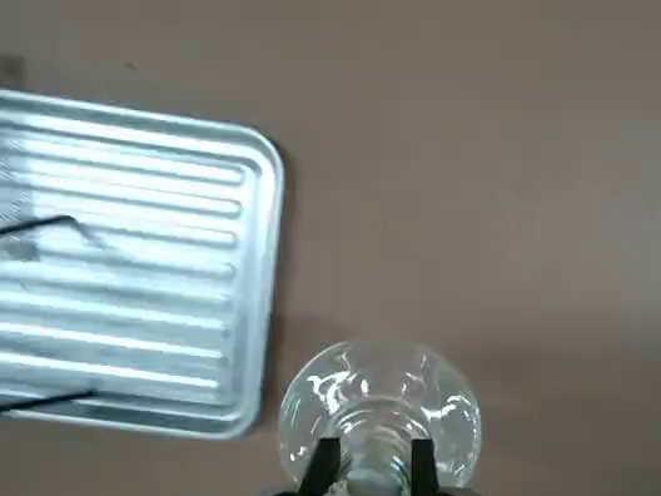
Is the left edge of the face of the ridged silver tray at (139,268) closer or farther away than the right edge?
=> farther away
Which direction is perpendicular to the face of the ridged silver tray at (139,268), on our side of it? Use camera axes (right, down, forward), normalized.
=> [-0.12, 0.00, -0.99]
